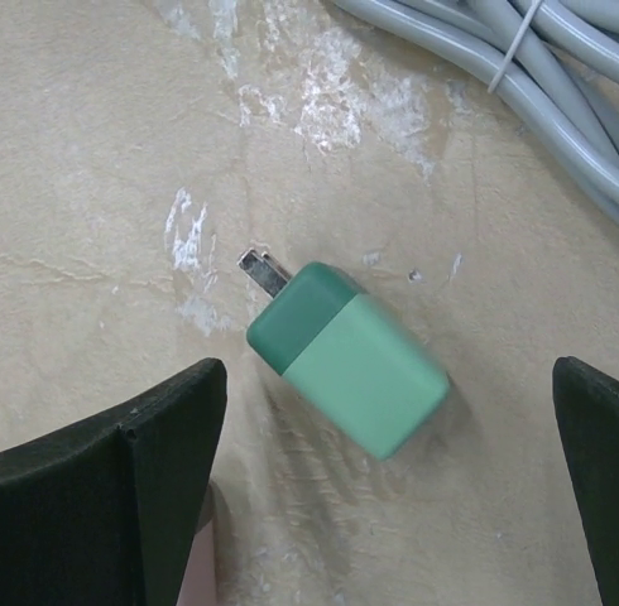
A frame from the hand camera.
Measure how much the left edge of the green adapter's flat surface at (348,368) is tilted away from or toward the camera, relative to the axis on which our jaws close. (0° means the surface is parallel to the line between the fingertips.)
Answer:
4 deg away from the camera
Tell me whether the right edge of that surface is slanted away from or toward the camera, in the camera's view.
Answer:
Toward the camera
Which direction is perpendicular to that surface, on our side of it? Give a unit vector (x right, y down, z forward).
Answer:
[-0.23, 0.01, -0.97]
